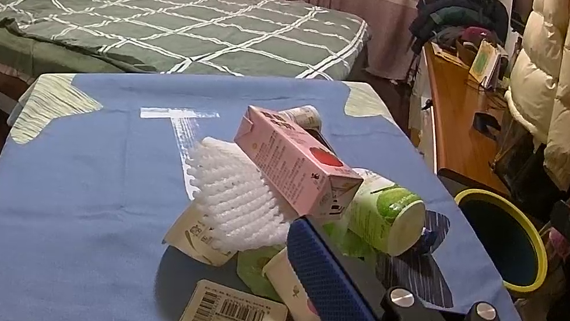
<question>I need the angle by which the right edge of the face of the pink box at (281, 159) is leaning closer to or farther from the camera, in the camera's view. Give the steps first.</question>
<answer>Normal (right, down, forward): [-0.67, -0.17, -0.72]
Result: closer to the camera by 44 degrees</answer>
